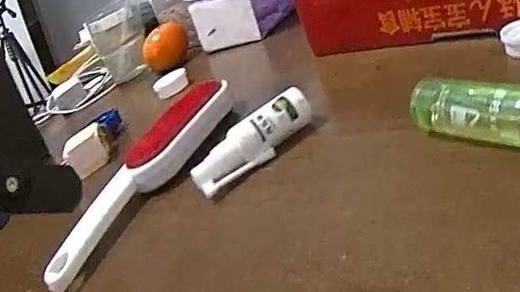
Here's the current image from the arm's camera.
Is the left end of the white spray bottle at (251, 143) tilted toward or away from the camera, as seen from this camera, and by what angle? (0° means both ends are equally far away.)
11 deg toward the camera
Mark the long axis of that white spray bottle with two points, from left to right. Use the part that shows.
(199, 189) and (306, 98)
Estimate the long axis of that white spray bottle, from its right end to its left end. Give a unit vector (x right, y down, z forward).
(-0.77, 0.61, -0.20)
